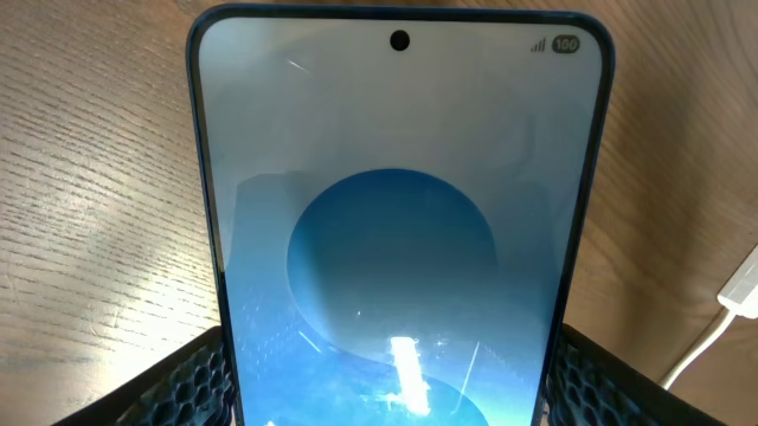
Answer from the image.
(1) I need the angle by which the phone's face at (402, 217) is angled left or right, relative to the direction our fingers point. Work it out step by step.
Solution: Normal (right, down, forward): x=-0.03, y=0.32, z=-0.95
Fingers: x=0.01, y=-0.44, z=0.90
Result: left by 1 degree
